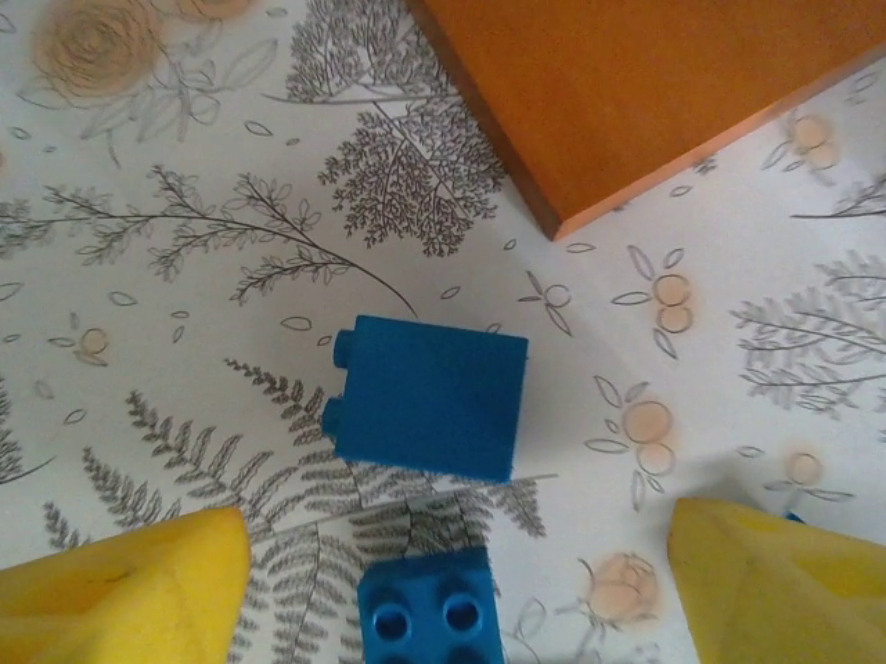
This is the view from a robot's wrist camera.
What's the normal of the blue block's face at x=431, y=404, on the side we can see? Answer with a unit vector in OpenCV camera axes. [-0.04, -0.12, -0.99]
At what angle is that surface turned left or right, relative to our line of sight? 3° left
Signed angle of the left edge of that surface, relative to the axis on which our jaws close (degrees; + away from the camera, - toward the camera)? 1
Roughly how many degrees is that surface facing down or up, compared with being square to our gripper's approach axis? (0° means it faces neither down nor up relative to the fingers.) 32° up
